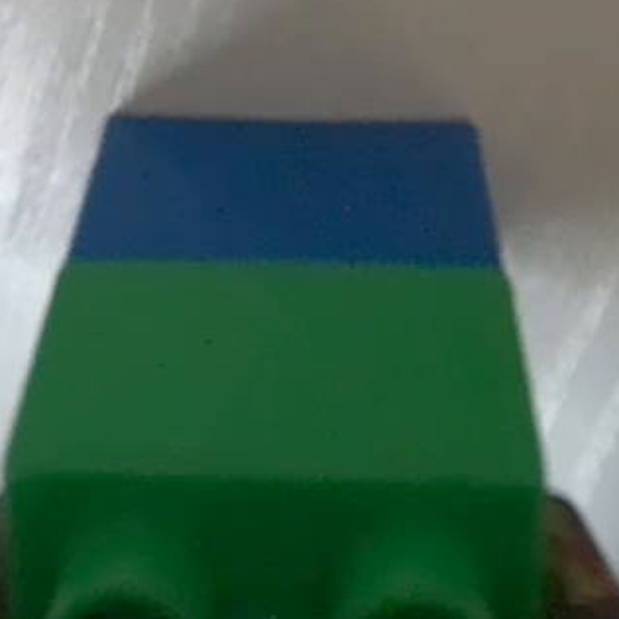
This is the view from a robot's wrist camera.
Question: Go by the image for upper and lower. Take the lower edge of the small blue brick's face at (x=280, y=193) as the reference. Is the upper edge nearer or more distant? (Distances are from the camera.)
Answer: More distant.

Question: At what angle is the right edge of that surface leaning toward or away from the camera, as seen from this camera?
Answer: Away by 3 deg.

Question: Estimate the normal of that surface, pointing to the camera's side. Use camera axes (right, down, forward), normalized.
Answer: x=0.04, y=-0.81, z=-0.59

